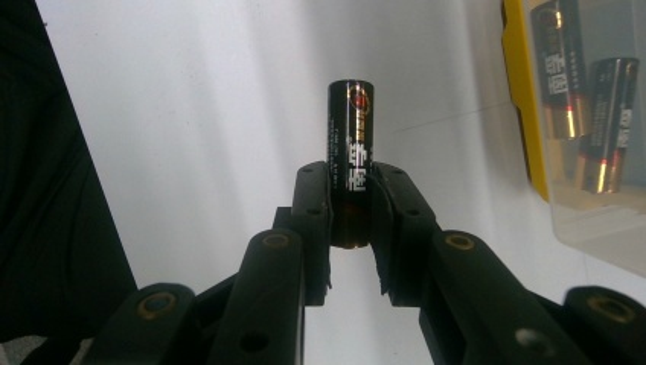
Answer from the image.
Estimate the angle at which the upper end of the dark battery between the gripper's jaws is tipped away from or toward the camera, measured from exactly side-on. Toward the camera by 15°.
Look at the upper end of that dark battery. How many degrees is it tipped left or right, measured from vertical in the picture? Right by 1°.
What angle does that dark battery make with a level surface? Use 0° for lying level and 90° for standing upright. 10°.
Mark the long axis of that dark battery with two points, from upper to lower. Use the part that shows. (353, 79) and (350, 246)
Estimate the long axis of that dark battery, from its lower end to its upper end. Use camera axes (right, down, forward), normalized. [-0.01, -0.95, -0.30]
